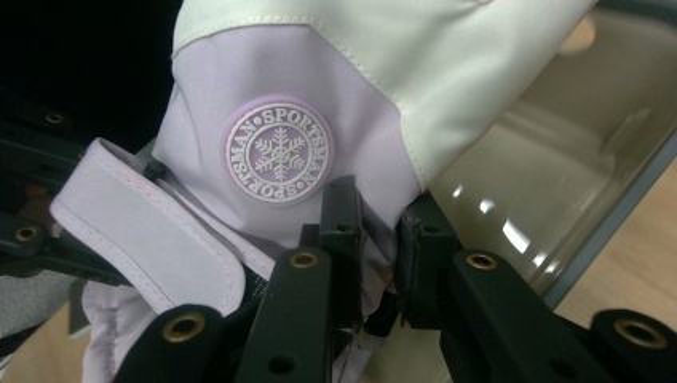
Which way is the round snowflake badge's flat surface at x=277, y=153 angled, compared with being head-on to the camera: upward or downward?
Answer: Down.
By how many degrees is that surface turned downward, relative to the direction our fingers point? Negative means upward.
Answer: 1
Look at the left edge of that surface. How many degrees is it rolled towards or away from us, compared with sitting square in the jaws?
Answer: 3° towards.
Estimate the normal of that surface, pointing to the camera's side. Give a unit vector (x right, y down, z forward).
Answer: [0.06, 0.33, -0.94]
